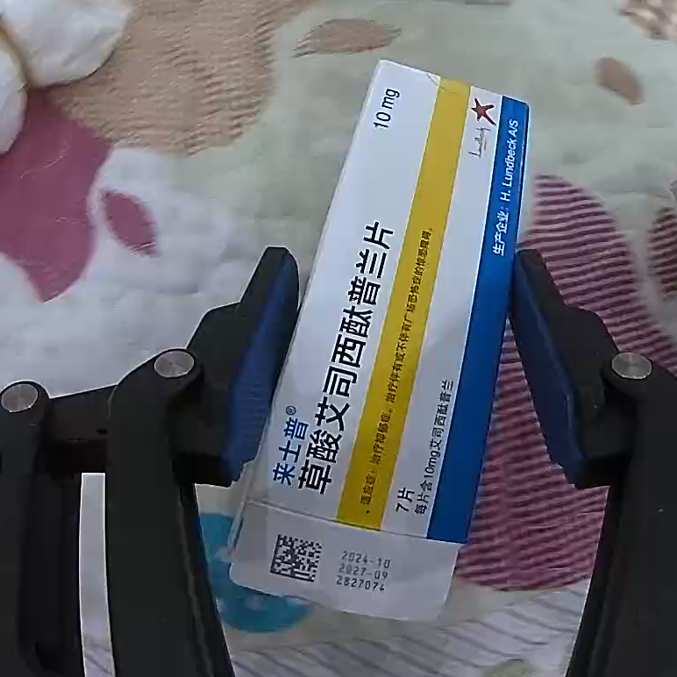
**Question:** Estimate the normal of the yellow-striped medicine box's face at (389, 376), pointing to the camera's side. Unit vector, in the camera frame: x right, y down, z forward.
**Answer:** x=0.08, y=-0.20, z=-0.98

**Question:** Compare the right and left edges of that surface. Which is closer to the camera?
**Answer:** the left edge

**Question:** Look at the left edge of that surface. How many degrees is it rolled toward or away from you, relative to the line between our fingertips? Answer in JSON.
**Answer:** {"direction": "toward", "degrees": 10}

